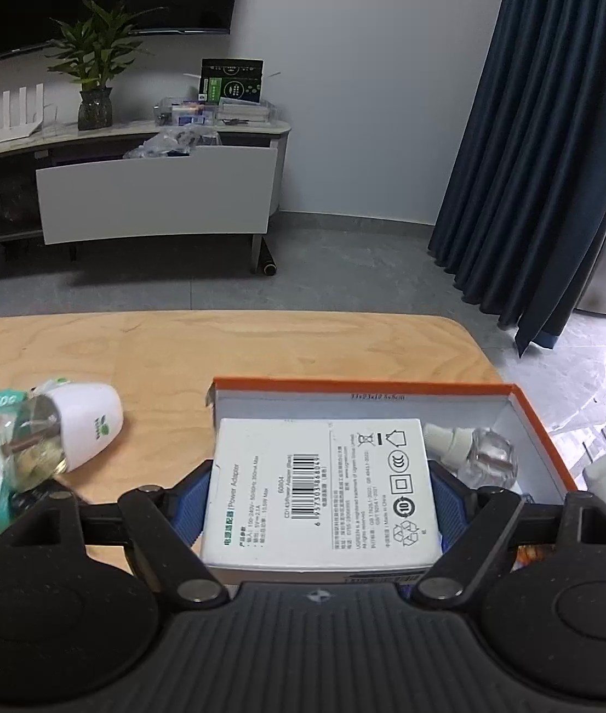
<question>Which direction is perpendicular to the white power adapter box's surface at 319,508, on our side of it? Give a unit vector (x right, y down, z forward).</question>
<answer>x=-0.01, y=-0.74, z=-0.67</answer>
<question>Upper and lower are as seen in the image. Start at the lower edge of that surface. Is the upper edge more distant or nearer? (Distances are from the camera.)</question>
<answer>More distant</answer>
